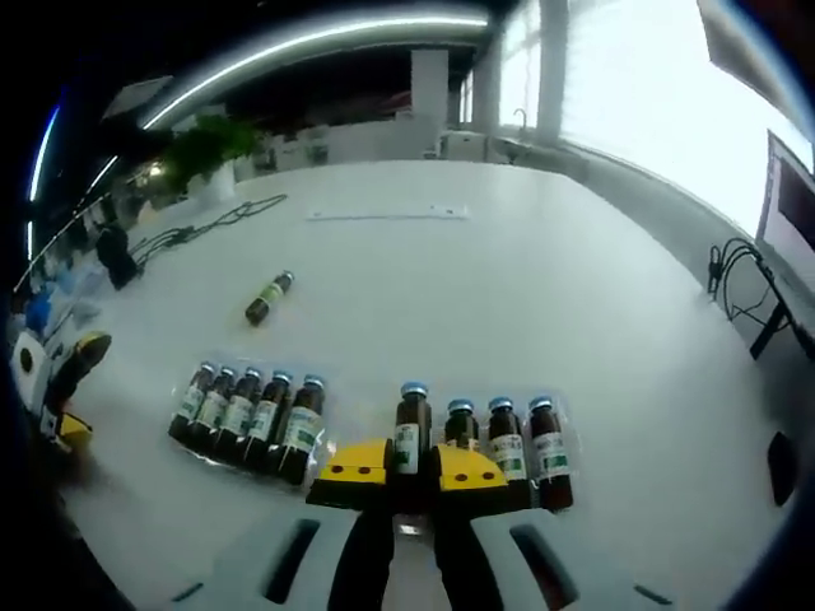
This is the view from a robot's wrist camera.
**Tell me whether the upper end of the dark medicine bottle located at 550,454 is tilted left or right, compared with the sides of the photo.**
Left

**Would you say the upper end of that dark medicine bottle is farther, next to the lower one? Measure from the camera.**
Yes

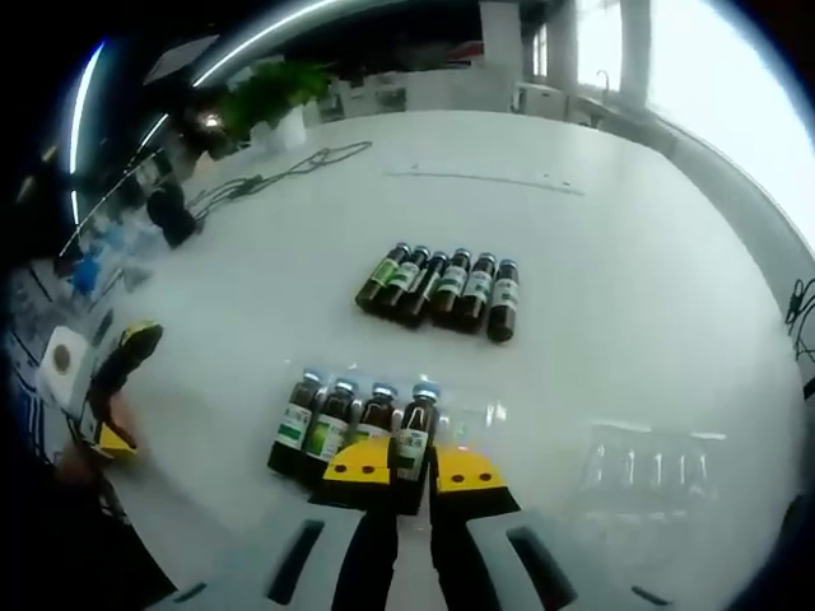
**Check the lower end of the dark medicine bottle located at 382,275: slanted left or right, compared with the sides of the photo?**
Left

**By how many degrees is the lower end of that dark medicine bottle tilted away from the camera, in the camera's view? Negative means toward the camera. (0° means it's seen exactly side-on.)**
-32

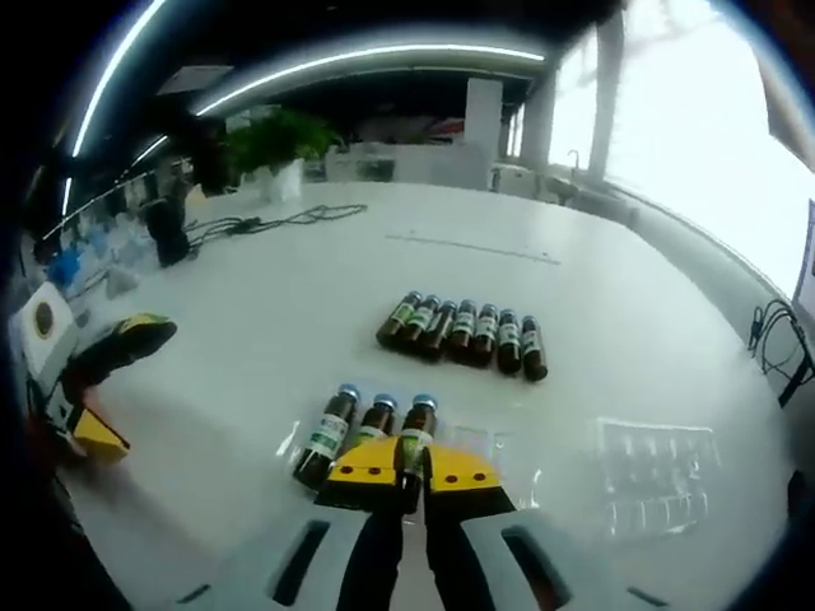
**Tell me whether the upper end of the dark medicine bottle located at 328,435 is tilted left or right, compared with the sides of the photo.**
Right

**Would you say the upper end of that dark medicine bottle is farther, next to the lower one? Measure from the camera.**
Yes

